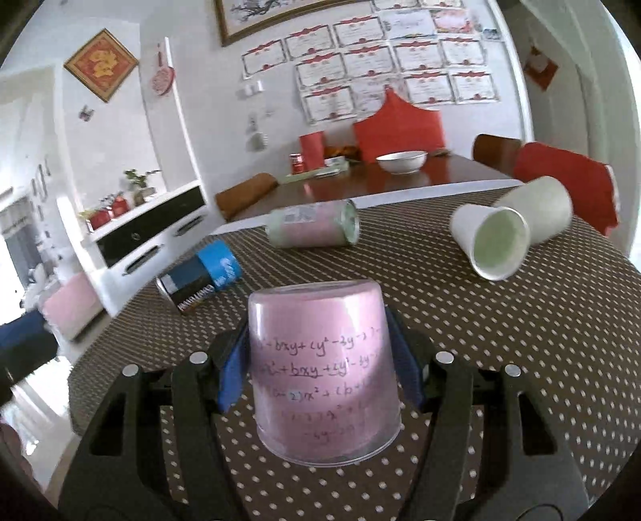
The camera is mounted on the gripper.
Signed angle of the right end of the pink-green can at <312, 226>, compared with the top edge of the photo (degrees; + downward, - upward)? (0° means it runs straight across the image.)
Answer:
-6
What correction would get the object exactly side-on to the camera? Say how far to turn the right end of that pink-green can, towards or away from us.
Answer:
Turn it away from us by 25°
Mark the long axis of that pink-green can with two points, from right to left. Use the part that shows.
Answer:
<359, 221> and <265, 231>
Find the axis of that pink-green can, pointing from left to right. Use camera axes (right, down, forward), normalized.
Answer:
[0.92, -0.04, -0.39]
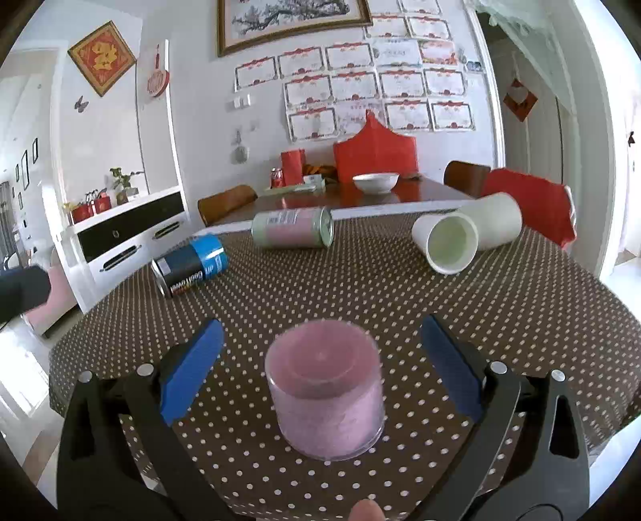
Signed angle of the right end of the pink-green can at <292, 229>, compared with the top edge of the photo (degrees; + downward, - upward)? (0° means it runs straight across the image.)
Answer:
-1
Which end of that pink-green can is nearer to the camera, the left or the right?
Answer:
Right
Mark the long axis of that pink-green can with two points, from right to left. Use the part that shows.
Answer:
<333, 228> and <251, 230>
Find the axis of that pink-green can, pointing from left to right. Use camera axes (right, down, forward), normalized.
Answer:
[0.96, 0.03, -0.29]
